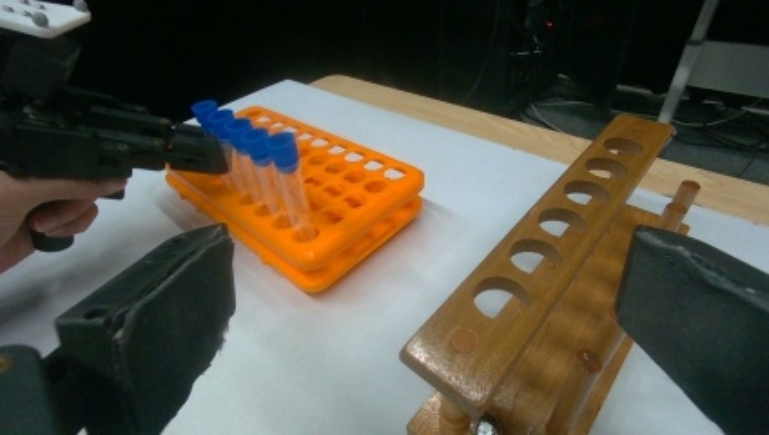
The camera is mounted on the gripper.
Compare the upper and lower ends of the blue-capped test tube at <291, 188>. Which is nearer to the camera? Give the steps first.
Ends: lower <304, 241>; upper <279, 133>
Axis, upper to lower (right, down, forward): (0.01, 0.71, 0.71)
Result: upper

